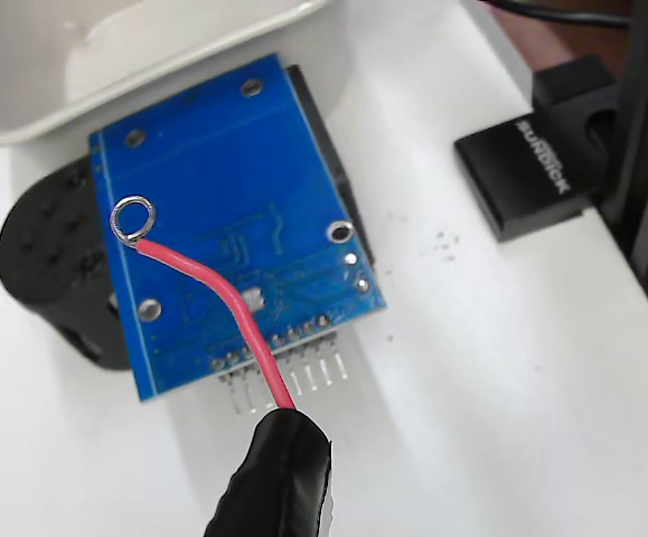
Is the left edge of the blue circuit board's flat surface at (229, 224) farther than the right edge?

yes

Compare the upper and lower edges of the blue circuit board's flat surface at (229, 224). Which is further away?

upper

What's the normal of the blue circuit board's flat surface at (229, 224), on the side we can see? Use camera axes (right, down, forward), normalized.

(-0.25, -0.51, -0.82)

